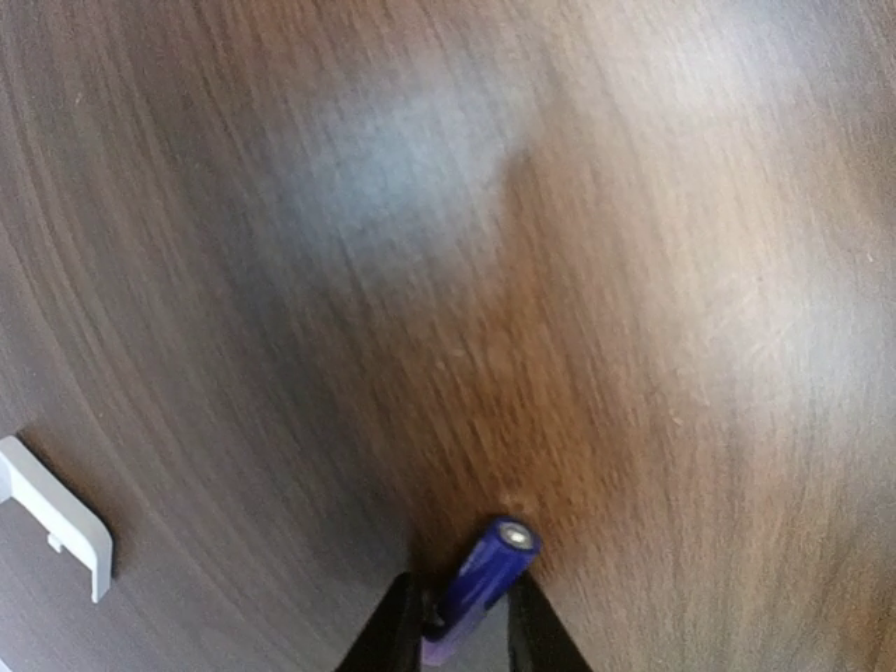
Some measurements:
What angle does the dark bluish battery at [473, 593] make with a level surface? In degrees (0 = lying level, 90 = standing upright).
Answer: 1°
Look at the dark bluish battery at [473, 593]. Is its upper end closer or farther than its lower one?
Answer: closer
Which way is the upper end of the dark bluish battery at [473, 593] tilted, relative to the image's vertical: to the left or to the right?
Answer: to the right
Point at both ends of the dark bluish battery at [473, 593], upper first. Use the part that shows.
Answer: [523, 523] and [420, 661]
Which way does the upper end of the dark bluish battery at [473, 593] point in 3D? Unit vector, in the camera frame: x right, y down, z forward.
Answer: (0.40, -0.86, -0.30)
